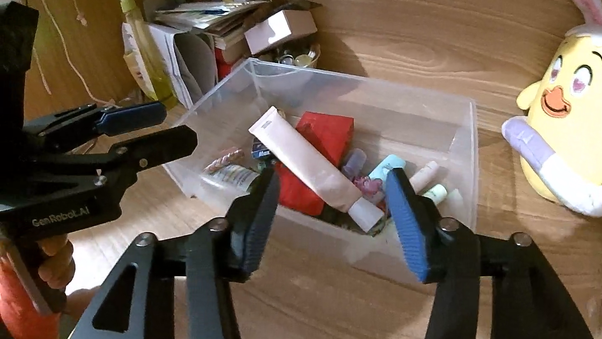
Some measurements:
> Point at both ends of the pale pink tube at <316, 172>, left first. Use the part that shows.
<260, 117> and <375, 225>
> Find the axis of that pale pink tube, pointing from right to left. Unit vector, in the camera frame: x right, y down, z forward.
x=-0.67, y=-0.66, z=0.34
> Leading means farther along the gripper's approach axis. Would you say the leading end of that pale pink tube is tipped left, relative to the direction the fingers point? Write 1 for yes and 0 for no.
1
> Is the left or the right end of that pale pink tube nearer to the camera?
the right end
